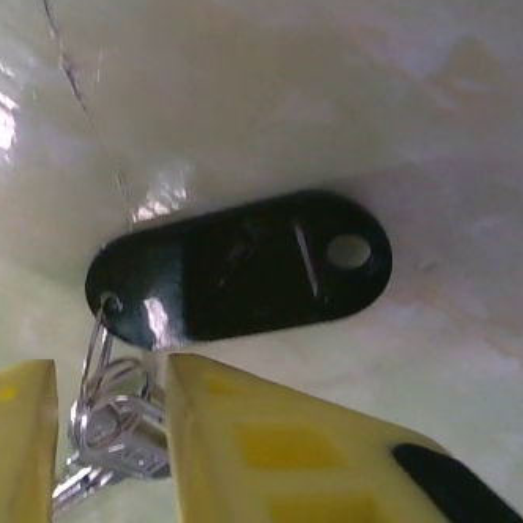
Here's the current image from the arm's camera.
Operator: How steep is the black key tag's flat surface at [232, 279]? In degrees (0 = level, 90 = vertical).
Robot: 6 degrees.
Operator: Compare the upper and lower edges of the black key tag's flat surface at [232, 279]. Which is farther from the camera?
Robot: Lower.
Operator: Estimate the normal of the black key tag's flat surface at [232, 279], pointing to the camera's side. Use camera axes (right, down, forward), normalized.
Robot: [0.03, 0.52, -0.85]
